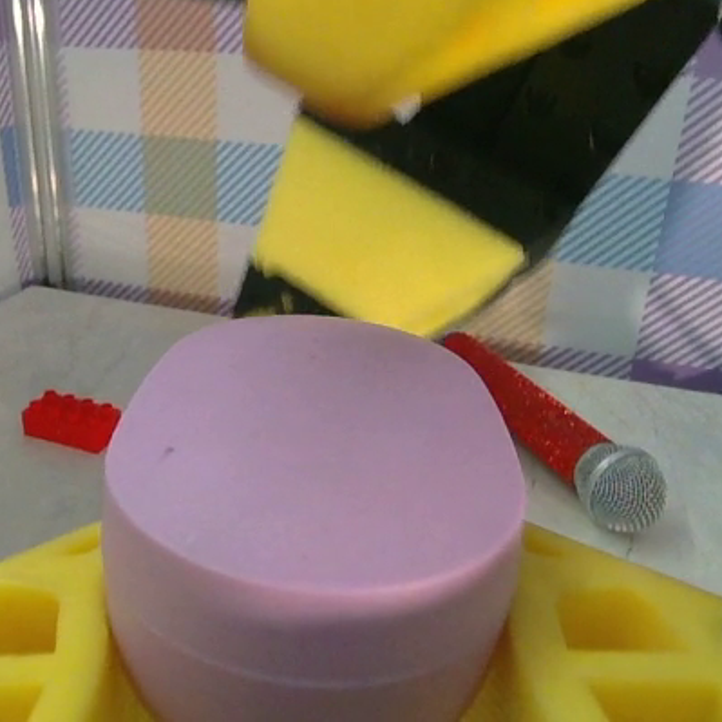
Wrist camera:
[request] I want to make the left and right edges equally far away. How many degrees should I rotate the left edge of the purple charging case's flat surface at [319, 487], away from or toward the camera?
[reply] turn it away from the camera by 6 deg
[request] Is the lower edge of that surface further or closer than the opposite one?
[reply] closer
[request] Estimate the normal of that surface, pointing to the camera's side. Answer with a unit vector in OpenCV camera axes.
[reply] (0.09, -0.86, -0.50)
